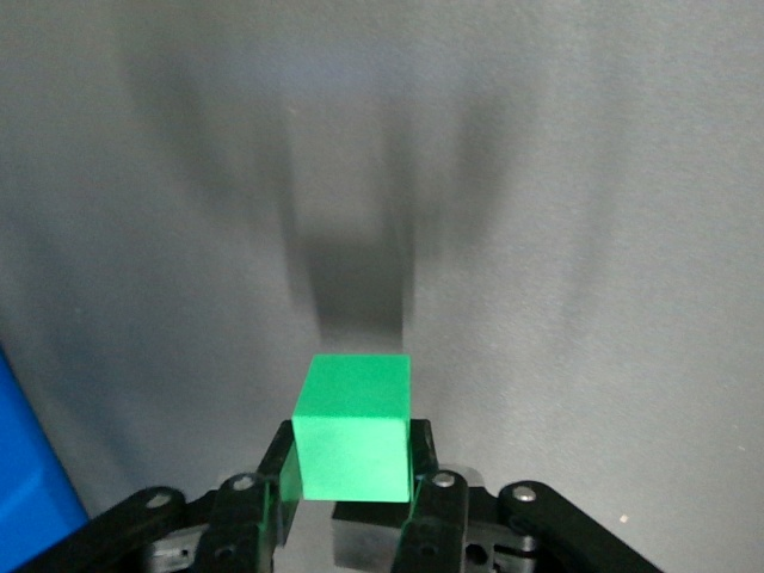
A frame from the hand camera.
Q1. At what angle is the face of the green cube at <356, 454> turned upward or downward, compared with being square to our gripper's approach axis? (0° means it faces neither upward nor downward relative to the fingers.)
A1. down by 14 degrees

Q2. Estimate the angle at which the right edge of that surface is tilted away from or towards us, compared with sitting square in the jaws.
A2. towards by 3 degrees

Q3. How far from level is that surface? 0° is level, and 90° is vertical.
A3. 9 degrees

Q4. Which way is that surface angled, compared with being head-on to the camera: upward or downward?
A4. down

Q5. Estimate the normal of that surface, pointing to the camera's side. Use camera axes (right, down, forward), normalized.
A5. x=-0.06, y=0.32, z=-0.95

